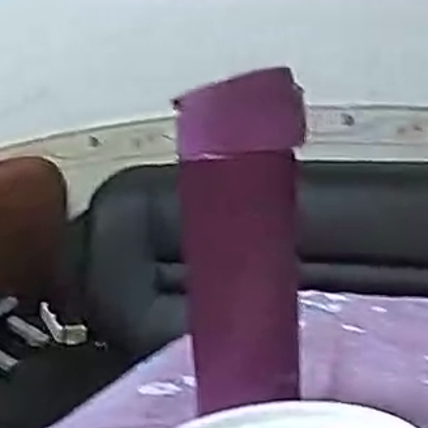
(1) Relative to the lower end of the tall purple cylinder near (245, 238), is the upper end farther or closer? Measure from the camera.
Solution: Closer
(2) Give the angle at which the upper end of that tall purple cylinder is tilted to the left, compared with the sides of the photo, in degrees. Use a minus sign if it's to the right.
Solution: 1
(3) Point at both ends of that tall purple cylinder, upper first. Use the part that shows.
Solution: (242, 68) and (248, 411)
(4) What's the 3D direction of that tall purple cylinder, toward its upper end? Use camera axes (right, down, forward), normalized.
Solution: x=-0.04, y=-0.99, z=-0.14
